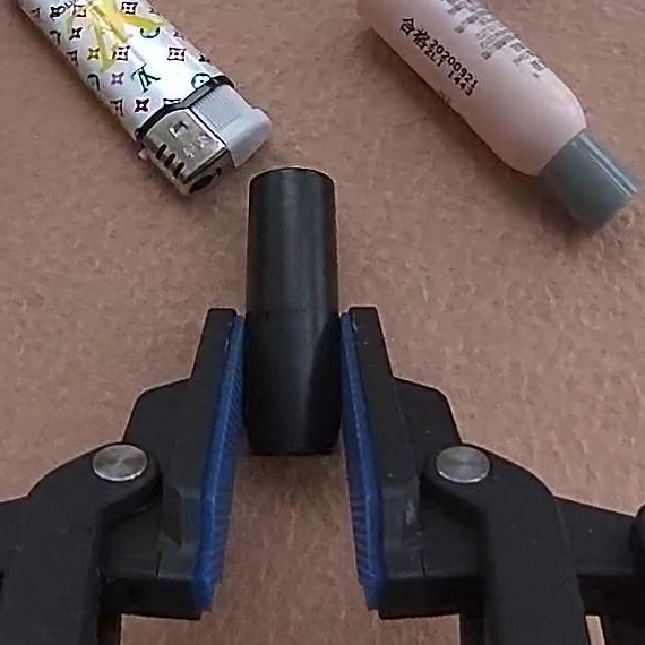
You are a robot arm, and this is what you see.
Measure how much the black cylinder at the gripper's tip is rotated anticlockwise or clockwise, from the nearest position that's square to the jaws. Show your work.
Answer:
Ends: upper (293, 166); lower (288, 456)
Axis, lower to upper (right, down, forward): x=0.00, y=-0.98, z=0.20
Fingers: x=-0.04, y=-0.48, z=0.87
Result: 1 deg clockwise.
